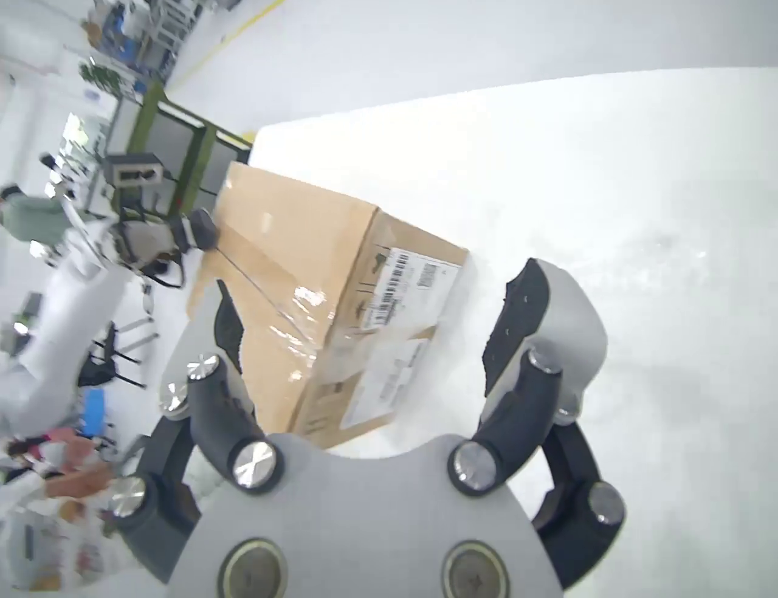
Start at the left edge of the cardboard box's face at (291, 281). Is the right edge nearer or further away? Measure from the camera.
nearer
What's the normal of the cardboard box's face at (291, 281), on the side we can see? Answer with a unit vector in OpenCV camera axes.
x=-0.61, y=-0.07, z=-0.79
